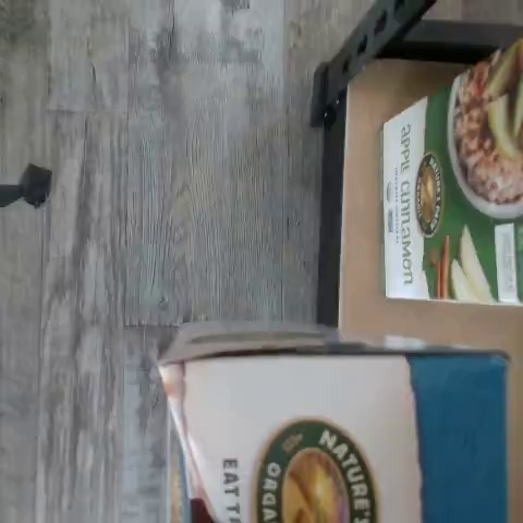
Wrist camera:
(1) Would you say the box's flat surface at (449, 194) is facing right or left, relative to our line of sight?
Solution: left
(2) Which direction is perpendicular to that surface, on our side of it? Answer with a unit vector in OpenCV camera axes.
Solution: x=-0.98, y=0.02, z=-0.19
